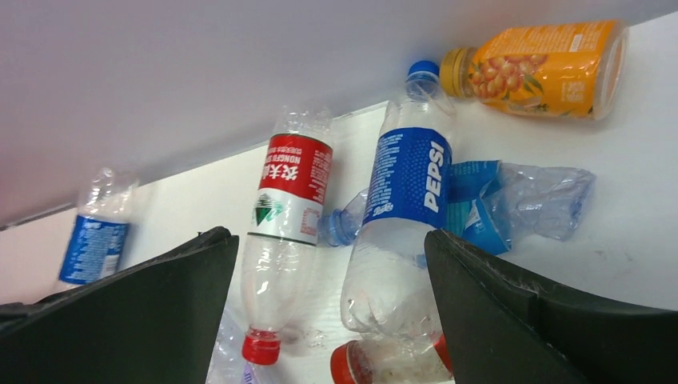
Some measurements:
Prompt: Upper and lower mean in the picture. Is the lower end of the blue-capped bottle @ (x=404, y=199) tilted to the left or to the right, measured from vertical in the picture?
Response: left

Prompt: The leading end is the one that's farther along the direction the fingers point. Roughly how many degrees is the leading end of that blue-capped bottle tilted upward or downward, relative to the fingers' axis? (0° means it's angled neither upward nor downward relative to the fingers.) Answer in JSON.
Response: {"direction": "up", "degrees": 7}

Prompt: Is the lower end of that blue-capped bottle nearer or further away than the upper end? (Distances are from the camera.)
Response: nearer

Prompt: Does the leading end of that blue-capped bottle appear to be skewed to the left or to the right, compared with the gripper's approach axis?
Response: right

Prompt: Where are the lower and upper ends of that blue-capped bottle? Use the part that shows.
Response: (x=379, y=336) and (x=428, y=61)

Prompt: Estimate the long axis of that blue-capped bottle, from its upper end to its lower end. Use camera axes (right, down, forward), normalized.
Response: [-0.25, 0.81, -0.53]

